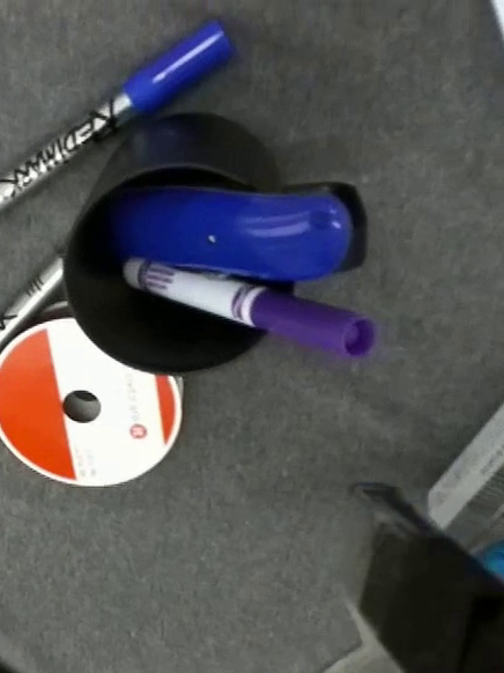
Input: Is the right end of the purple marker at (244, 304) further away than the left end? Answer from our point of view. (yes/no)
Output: no
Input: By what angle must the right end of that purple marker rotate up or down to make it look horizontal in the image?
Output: turn it up by 16°
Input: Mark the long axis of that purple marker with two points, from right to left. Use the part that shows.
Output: (374, 342) and (123, 269)
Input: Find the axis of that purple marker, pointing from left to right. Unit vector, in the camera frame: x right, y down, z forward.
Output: (0.63, 0.23, -0.74)
